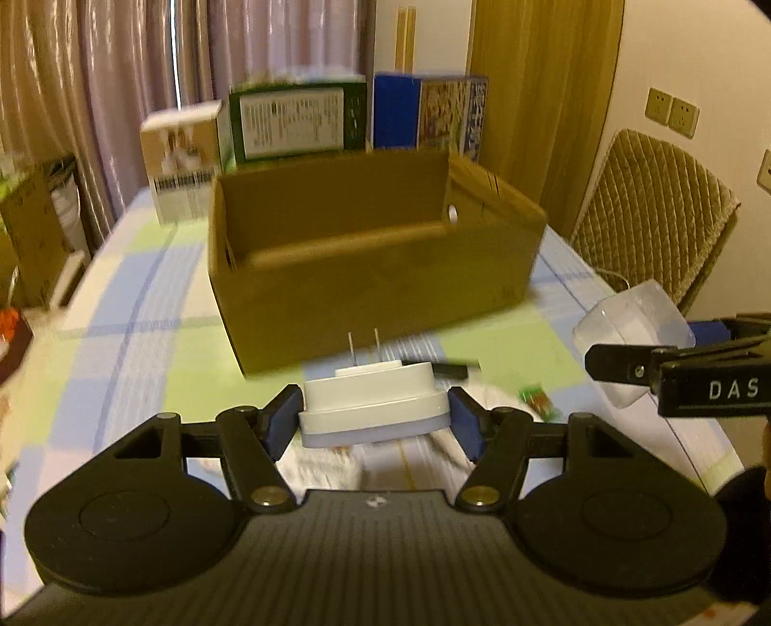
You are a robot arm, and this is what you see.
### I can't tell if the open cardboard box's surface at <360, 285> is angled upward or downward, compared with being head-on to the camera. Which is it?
Down.

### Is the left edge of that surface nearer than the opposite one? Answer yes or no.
Yes.

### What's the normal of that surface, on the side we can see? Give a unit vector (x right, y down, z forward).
[0.38, 0.66, -0.64]

